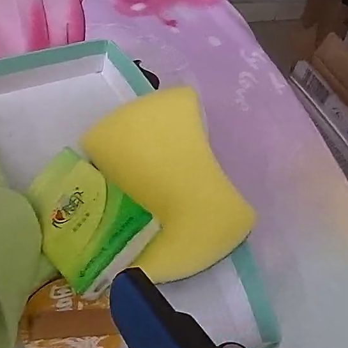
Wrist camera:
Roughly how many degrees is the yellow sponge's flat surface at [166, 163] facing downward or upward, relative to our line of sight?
up by 26 degrees

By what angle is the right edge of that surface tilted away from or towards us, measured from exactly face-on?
towards by 2 degrees

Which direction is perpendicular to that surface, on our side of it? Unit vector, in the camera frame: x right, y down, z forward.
x=-0.01, y=-0.41, z=-0.91

